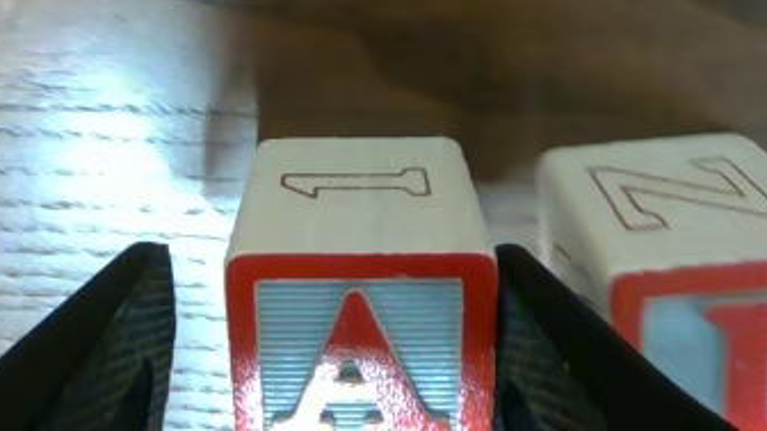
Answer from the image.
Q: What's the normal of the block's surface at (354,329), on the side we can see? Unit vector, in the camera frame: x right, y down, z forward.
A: [0.04, 0.38, -0.92]
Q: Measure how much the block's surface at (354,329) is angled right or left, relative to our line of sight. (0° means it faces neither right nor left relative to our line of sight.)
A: 0 degrees
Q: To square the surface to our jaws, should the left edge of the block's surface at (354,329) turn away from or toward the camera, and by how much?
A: turn it 2 degrees toward the camera
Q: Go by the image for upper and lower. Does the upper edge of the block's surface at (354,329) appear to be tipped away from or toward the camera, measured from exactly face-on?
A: toward the camera
